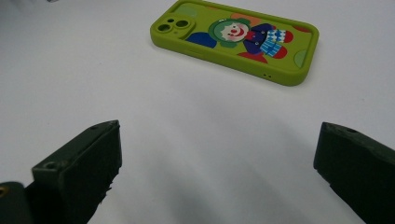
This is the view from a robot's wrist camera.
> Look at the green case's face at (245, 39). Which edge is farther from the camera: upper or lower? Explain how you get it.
Normal (right, down, forward): (-0.05, -0.57, -0.82)
Result: Upper
